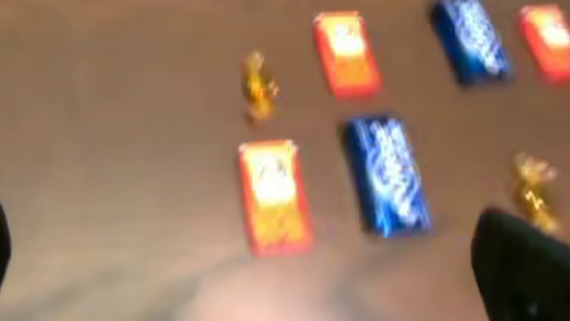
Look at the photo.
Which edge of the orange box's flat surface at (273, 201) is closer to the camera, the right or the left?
left
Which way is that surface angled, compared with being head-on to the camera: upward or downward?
up
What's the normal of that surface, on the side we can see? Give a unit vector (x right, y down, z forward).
x=0.26, y=-0.30, z=-0.92
